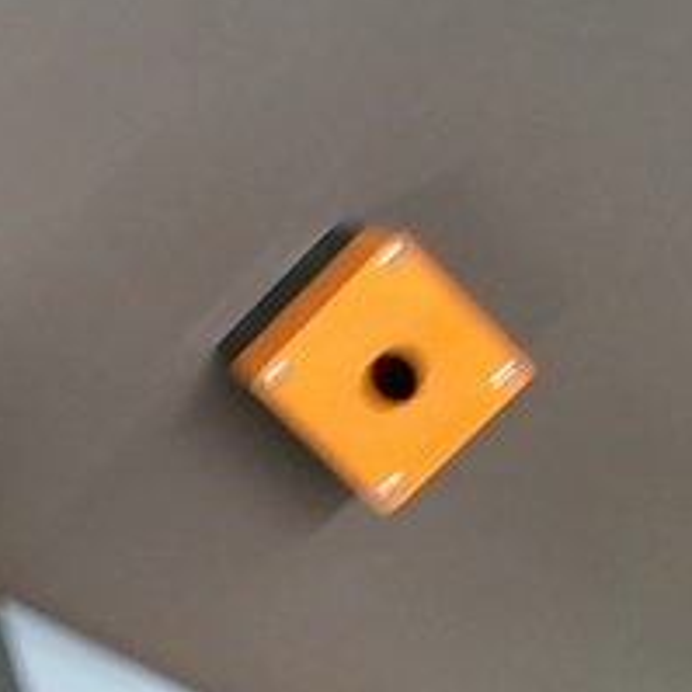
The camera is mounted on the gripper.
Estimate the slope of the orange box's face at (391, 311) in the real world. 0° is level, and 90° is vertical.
1 deg
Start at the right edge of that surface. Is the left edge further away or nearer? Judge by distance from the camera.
nearer
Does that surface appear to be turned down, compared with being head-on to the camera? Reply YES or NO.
YES
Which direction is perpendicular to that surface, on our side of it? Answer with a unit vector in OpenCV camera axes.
[0.32, 0.20, -0.93]
